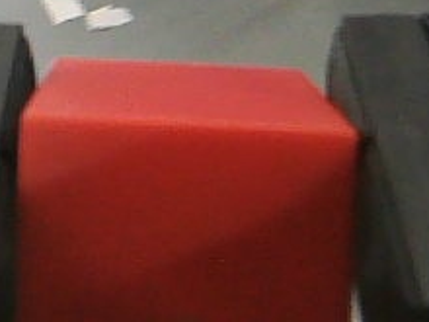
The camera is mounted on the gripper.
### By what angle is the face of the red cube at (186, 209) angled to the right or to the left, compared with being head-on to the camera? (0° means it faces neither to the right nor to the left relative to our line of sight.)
4 deg right

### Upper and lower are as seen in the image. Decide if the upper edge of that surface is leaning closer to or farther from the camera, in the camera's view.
Closer

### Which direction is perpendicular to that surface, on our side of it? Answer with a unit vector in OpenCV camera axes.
(0.09, 0.43, -0.90)

